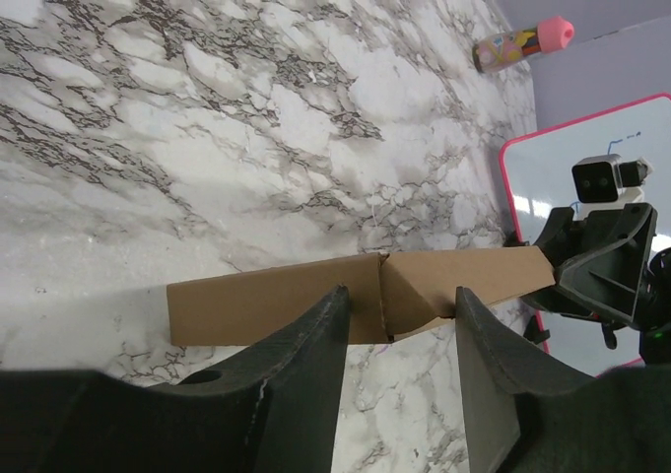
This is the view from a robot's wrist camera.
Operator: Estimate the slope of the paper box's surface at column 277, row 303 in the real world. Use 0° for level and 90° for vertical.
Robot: 88 degrees
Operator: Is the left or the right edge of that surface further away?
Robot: left
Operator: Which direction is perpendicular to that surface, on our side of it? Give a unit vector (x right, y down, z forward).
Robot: x=-0.63, y=0.03, z=-0.77
